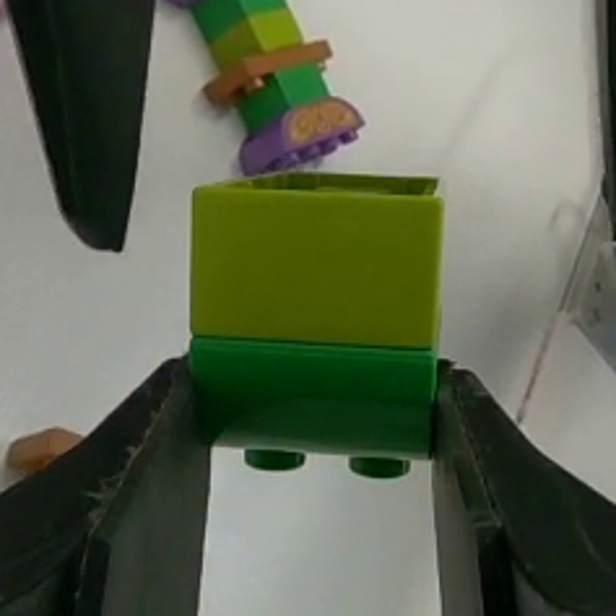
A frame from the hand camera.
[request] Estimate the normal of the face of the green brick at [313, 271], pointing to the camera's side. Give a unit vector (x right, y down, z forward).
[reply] (-0.18, 0.22, -0.96)
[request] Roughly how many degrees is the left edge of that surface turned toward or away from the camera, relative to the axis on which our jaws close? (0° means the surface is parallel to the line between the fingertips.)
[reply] Away by 7°
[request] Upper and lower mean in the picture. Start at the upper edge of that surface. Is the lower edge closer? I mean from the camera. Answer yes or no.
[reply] No
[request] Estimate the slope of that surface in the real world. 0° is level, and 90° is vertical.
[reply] 61°
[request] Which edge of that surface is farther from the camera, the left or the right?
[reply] Left
